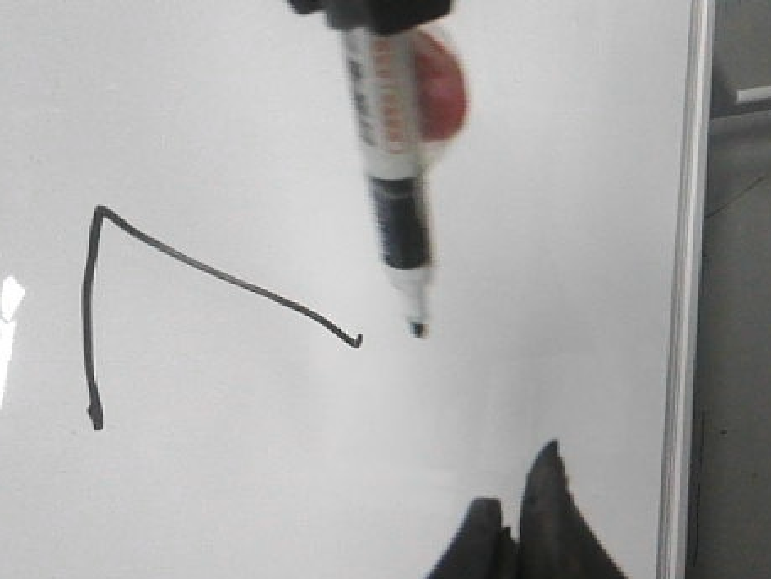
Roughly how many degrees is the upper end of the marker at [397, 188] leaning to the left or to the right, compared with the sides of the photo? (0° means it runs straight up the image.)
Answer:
7 degrees left
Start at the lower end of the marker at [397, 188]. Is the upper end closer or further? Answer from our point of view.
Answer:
closer
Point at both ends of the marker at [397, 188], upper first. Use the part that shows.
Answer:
[376, 24] and [416, 337]
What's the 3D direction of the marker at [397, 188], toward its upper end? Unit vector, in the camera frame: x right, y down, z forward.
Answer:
[-0.11, -0.77, -0.63]
